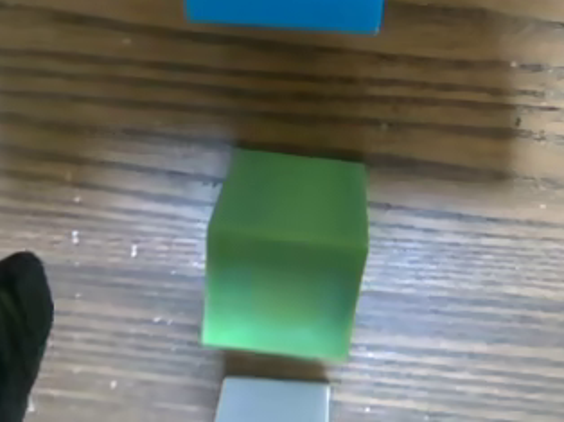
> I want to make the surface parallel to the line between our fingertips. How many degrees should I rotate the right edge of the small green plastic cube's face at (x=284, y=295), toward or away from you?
Turn it away from me by 2°
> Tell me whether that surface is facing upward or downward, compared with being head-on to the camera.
Down
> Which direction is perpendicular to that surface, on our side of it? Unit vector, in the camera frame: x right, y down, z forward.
[-0.09, 0.53, -0.84]
